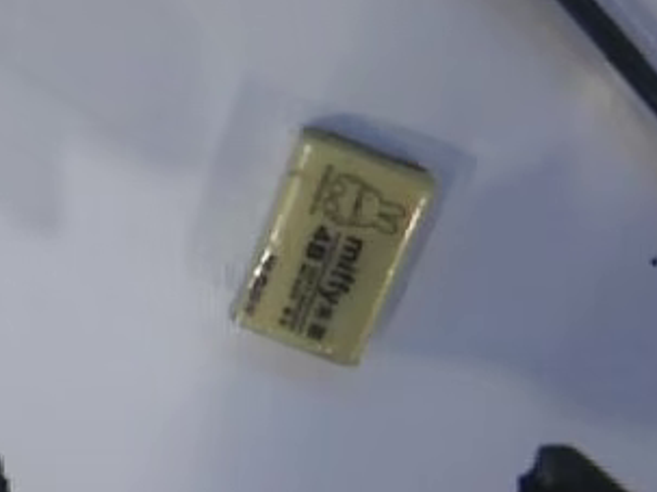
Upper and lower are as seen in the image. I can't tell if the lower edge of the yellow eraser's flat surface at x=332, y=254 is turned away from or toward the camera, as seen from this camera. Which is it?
away
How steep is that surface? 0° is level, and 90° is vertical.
2°
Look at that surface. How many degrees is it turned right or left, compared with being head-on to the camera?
1° left
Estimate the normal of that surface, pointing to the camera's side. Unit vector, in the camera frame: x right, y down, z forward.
(-0.03, 0.24, -0.97)
